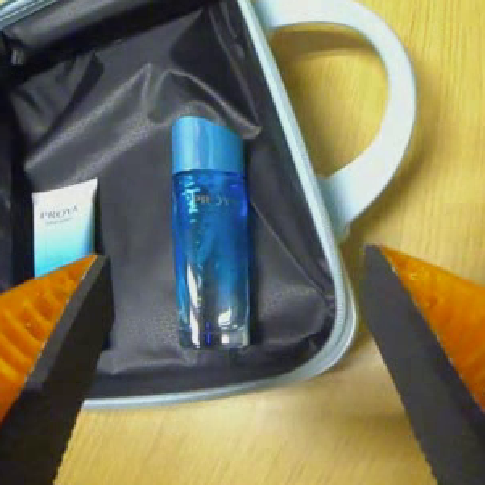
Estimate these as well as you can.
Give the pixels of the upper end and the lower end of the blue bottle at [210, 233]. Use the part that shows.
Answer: [205, 116] and [216, 349]
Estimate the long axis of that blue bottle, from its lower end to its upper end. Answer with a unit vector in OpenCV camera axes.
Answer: x=-0.05, y=-0.99, z=0.10
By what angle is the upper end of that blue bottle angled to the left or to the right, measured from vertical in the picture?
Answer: 3° left
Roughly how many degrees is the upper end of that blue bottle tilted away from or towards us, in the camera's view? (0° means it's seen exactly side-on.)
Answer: 7° away
